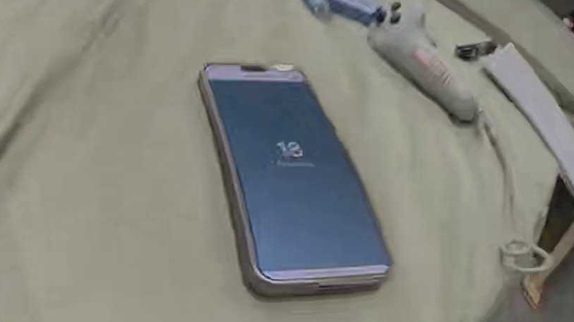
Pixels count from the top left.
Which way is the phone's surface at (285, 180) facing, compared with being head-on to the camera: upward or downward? Up
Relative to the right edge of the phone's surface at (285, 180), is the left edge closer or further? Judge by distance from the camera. Closer
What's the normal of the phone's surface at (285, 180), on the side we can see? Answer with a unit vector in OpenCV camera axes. [0.31, -0.70, -0.65]
